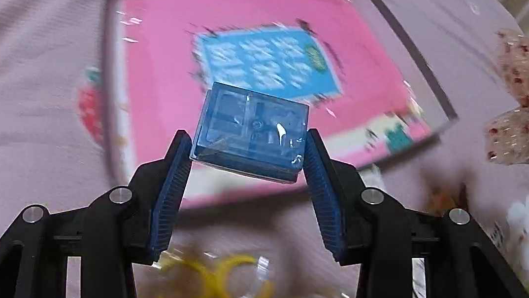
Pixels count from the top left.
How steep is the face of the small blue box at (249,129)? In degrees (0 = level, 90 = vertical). 6 deg
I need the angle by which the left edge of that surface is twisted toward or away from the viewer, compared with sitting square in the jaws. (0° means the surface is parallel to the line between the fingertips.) 6 deg toward
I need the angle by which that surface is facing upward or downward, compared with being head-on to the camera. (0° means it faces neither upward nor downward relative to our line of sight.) 24 deg up
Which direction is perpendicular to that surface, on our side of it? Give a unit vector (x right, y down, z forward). (0.18, -0.34, -0.93)
